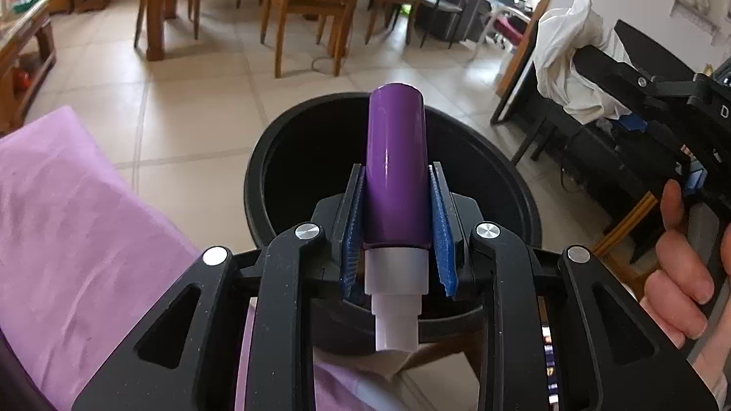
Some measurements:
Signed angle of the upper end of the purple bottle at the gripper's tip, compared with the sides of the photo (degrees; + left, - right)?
2
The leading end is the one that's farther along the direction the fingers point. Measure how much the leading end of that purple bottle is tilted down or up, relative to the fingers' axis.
Up by 39°.
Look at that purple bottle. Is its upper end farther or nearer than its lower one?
Farther.
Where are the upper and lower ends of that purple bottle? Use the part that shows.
393,83 and 401,351
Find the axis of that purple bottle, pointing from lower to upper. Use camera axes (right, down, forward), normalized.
[0.02, -0.96, 0.28]
